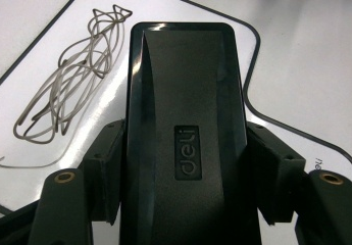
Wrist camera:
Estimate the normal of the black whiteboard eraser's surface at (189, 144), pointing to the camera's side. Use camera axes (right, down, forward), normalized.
(0.10, -0.33, -0.94)

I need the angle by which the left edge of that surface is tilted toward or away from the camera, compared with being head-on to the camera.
9 deg toward

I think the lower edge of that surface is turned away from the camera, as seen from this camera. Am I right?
no

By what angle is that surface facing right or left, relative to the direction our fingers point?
3 deg right

